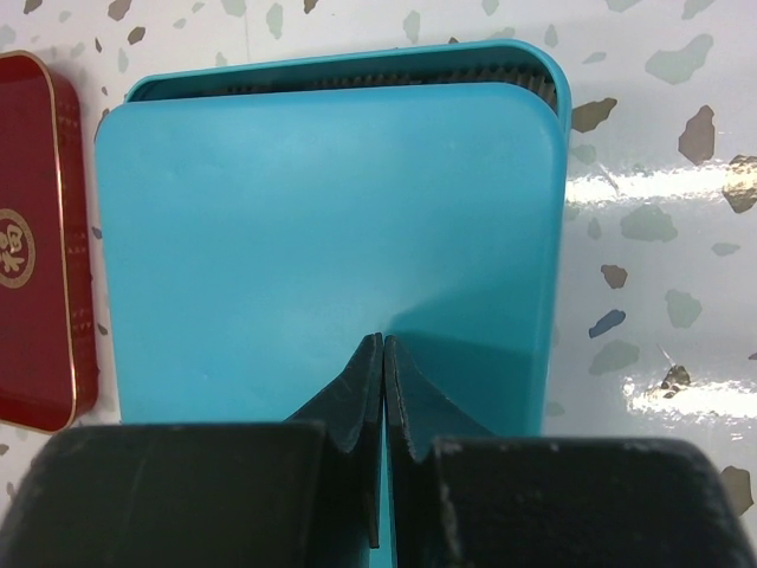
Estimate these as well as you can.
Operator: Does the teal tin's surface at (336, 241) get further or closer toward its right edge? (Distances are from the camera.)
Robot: Closer.
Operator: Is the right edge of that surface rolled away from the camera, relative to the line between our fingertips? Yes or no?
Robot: No.
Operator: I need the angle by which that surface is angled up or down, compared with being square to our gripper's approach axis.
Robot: Up by 41 degrees.
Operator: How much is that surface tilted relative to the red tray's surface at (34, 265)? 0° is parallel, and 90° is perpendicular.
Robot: 3 degrees.
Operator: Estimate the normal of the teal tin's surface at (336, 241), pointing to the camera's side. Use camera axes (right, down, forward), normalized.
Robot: (-0.37, 0.14, -0.92)
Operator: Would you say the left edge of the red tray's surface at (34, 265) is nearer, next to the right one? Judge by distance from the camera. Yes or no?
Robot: No.
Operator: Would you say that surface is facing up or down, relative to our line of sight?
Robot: Down.
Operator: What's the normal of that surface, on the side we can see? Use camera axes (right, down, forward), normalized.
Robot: (-0.39, 0.10, -0.92)
